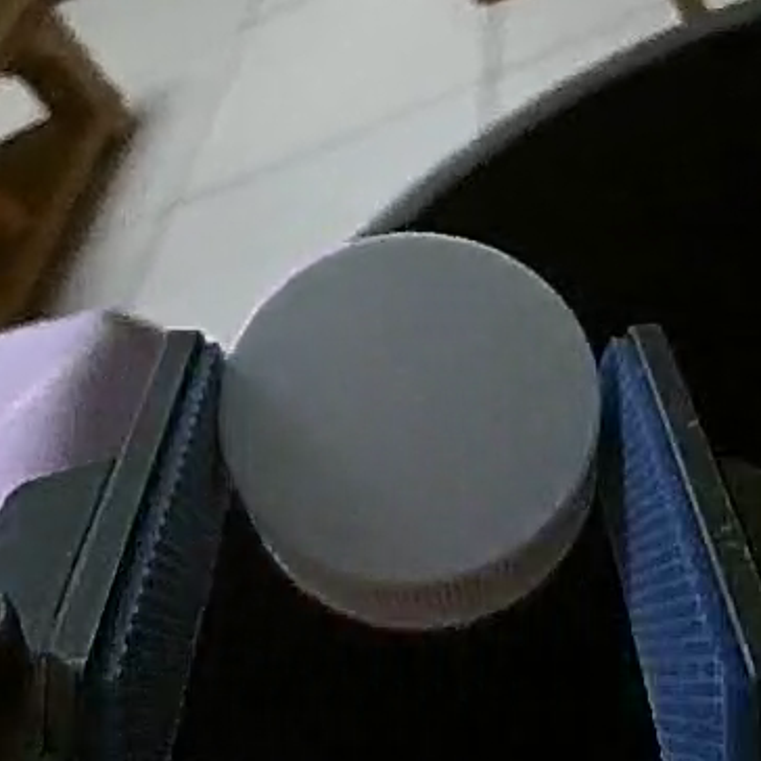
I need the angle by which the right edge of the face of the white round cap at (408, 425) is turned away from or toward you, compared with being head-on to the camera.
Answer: toward by 4 degrees
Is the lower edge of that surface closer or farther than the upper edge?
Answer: closer
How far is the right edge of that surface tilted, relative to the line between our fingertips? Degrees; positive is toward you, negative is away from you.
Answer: 5
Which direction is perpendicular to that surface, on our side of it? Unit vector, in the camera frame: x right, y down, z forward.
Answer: [-0.09, -0.32, -0.94]
